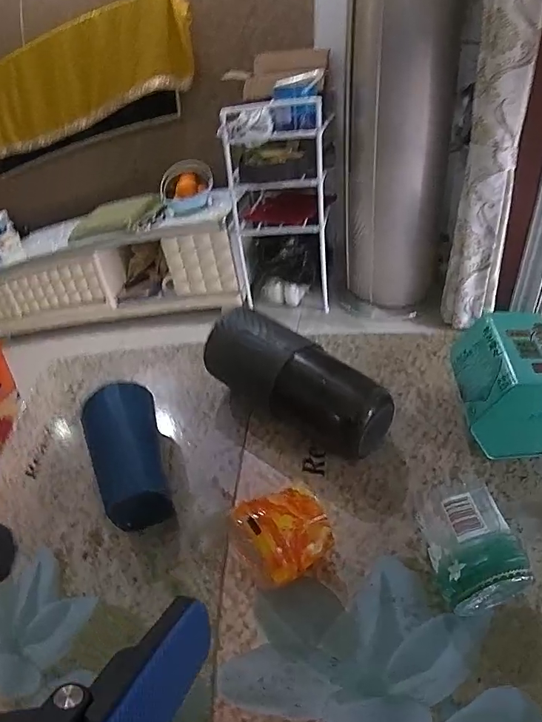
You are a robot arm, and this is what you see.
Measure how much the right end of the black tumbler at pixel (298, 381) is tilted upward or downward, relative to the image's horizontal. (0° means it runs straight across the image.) 33° downward
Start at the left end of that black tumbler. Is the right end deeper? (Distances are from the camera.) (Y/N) N
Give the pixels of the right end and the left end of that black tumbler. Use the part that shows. (384, 437) and (213, 327)
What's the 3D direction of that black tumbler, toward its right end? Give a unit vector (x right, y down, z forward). x=0.72, y=0.46, z=-0.51
